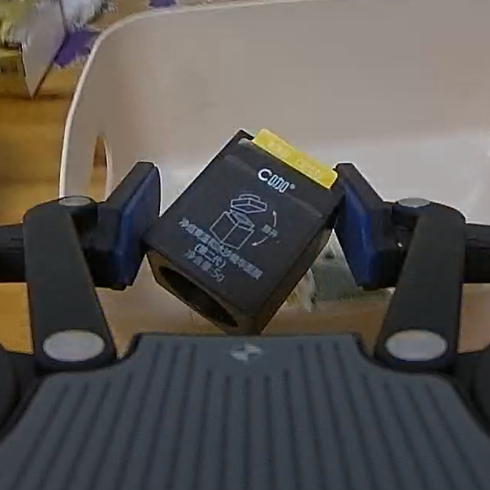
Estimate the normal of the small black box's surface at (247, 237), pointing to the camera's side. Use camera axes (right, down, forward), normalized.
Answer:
(0.04, -0.31, -0.95)
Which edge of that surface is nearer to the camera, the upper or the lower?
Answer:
lower
